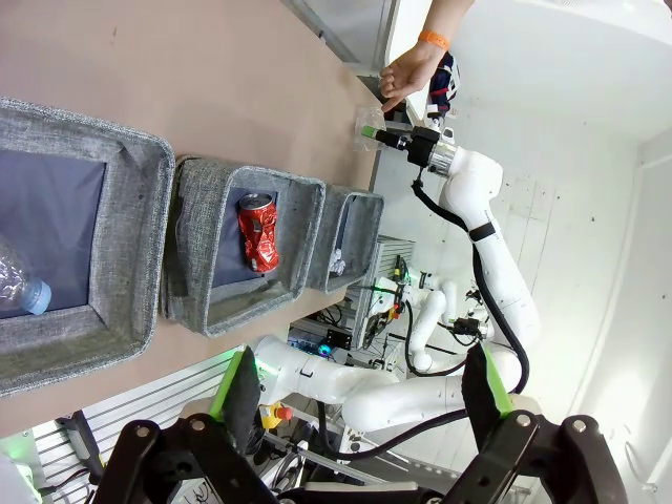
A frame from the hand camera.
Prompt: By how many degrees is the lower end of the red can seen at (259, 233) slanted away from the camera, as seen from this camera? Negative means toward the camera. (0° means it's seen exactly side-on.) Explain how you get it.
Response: Ends: lower (264, 272); upper (253, 193)
Axis, upper to lower (right, down, forward): [0.02, 0.84, 0.54]
Result: 29

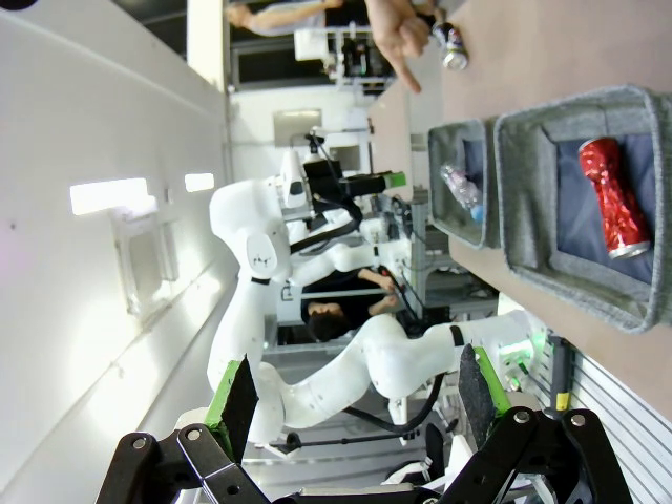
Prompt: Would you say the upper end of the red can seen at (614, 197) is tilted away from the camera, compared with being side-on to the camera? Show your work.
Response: Ends: upper (593, 139); lower (632, 256)
Axis, lower to upper (right, down, forward): [-0.14, -0.95, 0.26]
Result: Yes.

